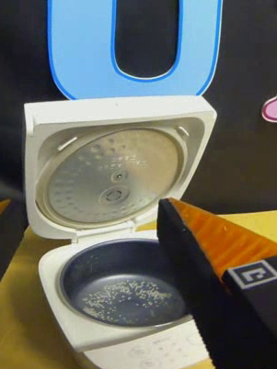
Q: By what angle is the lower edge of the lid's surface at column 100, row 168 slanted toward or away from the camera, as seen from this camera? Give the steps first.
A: Normal (right, down, forward): x=0.45, y=0.69, z=-0.57
Result: 45 degrees away from the camera
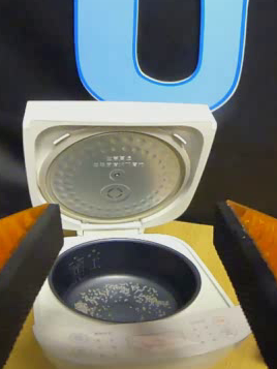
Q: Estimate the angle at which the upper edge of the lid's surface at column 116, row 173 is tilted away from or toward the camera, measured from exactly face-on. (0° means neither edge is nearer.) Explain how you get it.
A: Normal (right, down, forward): x=0.19, y=0.72, z=-0.67
Result: 45 degrees toward the camera
